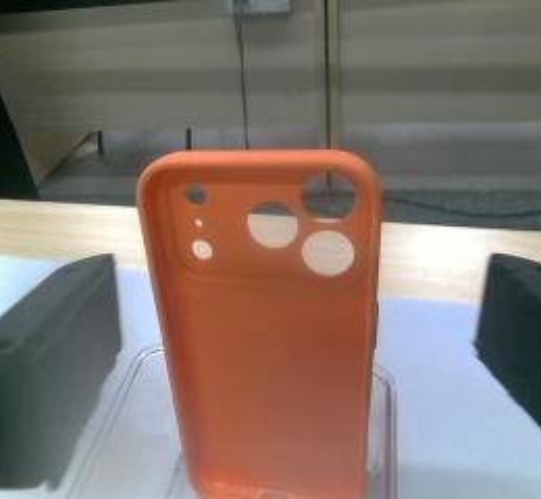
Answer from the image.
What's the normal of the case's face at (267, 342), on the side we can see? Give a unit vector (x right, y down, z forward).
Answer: x=-0.17, y=0.41, z=-0.90
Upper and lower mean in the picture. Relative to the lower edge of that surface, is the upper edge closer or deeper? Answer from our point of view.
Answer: closer
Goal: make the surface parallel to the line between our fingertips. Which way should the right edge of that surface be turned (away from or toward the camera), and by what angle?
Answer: turn it 11° away from the camera
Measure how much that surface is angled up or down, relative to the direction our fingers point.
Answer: 7° down
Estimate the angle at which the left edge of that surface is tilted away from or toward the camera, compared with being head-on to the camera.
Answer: 12° away
